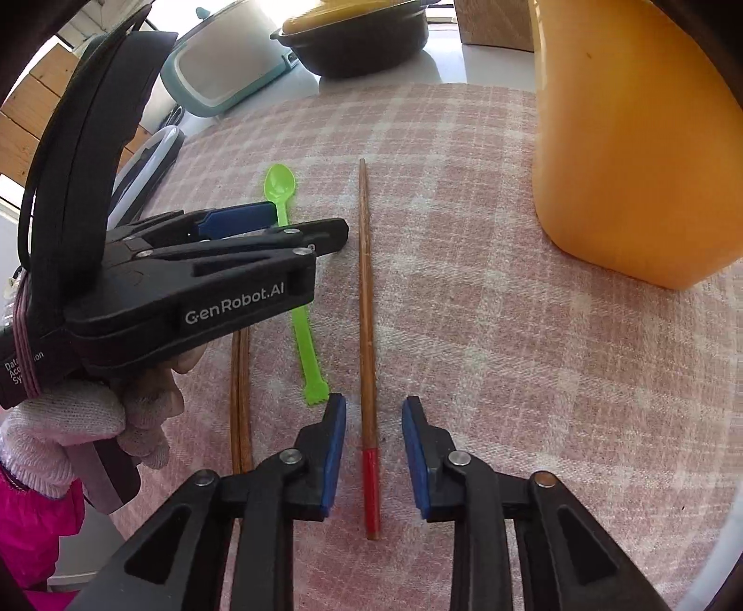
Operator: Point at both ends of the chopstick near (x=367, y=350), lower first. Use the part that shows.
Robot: (x=373, y=539) and (x=362, y=159)
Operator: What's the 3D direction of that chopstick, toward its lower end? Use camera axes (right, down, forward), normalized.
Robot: (0.03, 0.94, -0.34)
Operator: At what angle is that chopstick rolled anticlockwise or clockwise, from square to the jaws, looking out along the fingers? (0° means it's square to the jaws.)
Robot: 2° anticlockwise
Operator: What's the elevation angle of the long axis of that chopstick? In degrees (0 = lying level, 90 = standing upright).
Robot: 0°
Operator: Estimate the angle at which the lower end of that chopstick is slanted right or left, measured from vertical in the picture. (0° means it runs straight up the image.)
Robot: 2° right
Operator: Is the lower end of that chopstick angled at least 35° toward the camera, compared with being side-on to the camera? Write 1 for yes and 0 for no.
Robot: 0
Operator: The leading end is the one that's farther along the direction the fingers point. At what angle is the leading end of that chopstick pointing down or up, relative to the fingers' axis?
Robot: 60° up
